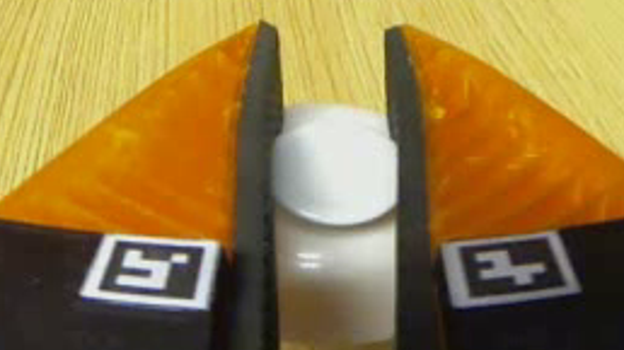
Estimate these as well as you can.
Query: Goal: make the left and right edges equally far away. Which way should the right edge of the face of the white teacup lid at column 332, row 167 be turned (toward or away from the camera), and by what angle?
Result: turn it away from the camera by 5 degrees
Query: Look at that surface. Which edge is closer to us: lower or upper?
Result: lower
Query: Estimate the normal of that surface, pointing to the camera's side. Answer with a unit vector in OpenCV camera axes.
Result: [-0.08, -0.60, -0.79]
